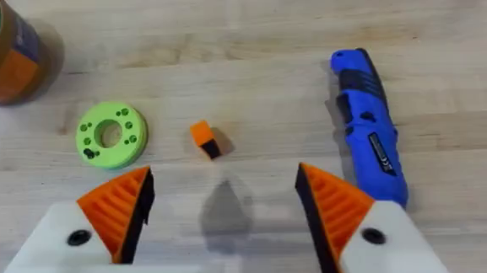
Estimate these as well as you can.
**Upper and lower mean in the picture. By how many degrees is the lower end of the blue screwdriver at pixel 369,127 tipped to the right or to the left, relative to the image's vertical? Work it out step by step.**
Ends: lower 387,209; upper 350,46
Result: Right by 13 degrees.

